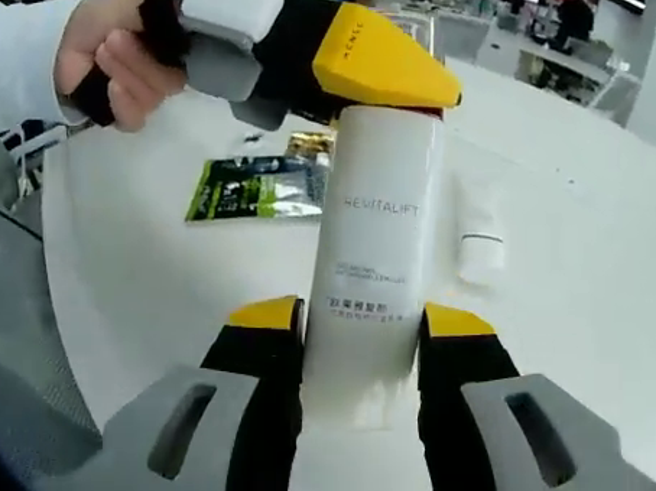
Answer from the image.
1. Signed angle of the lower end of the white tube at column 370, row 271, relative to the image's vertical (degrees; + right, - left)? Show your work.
Ends: lower column 343, row 429; upper column 393, row 109
Result: -9
